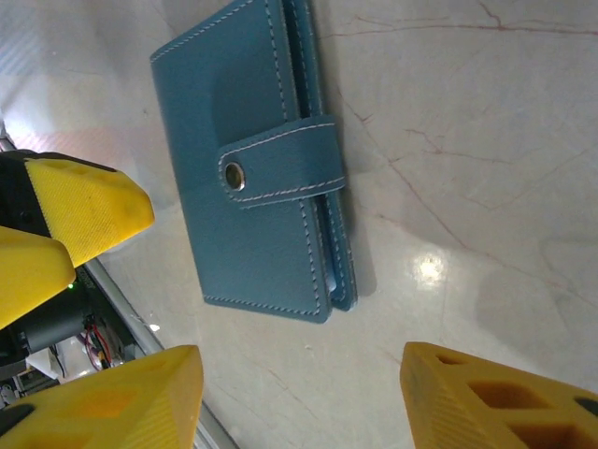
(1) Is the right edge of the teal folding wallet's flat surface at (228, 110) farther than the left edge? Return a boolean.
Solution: false
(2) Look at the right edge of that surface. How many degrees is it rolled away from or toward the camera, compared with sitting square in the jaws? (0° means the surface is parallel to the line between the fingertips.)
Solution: toward by 38 degrees
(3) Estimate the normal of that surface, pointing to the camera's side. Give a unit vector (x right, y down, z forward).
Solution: x=-0.62, y=0.23, z=-0.75
